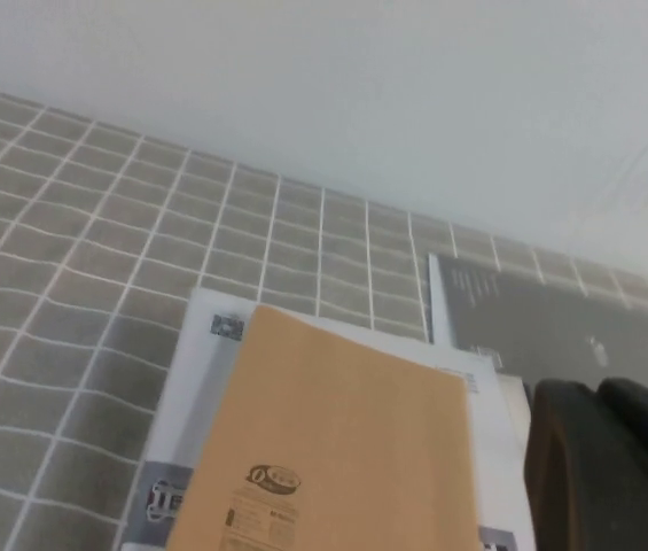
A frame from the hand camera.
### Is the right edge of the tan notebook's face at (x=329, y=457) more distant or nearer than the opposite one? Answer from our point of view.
more distant

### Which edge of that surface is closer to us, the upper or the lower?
the lower edge

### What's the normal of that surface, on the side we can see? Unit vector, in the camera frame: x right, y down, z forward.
[0.34, -0.78, -0.53]

